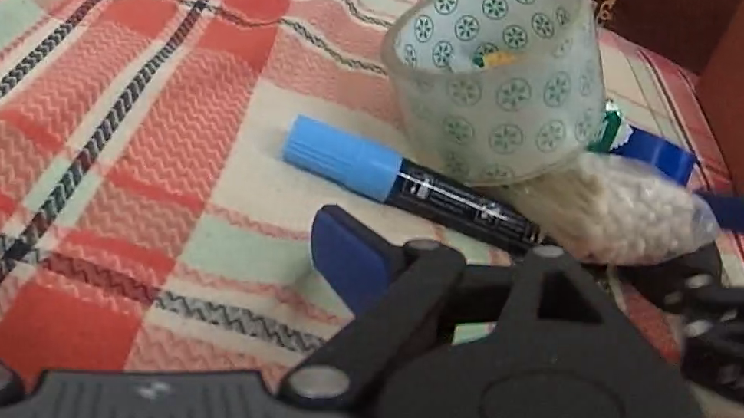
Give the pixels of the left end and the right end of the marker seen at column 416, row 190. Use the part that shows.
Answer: column 289, row 133 and column 542, row 246
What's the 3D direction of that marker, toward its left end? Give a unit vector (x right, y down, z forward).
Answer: (-0.90, -0.40, -0.15)
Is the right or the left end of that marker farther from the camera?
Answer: Right.
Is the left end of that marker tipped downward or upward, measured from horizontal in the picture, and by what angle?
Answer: Up by 24°.
